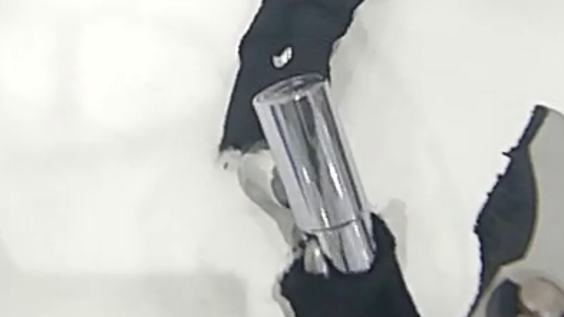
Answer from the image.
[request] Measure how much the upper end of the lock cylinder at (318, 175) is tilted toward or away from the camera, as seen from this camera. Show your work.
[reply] Ends: upper (284, 80); lower (352, 275)
Axis, lower to upper (right, down, forward): [-0.32, -0.94, -0.11]
Result: toward by 9°
